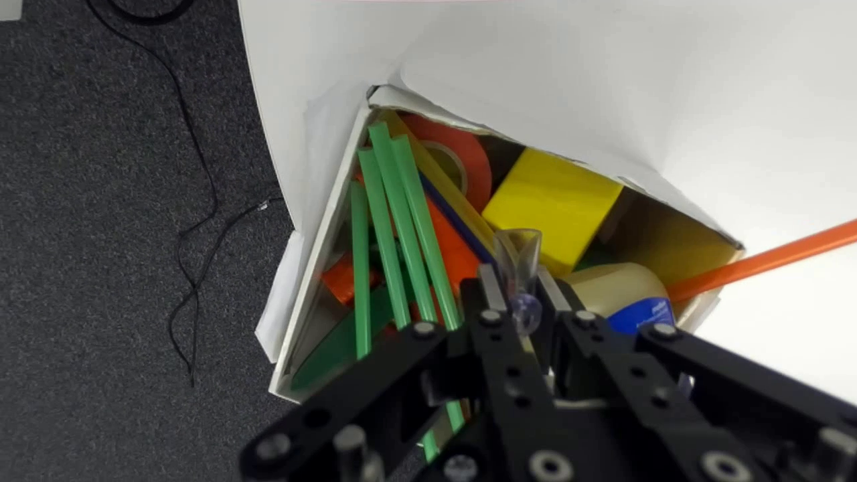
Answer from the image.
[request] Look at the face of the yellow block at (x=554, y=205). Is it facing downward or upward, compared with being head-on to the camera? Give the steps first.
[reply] Normal (right, down, forward): x=-0.18, y=-0.22, z=-0.96
Result: Up
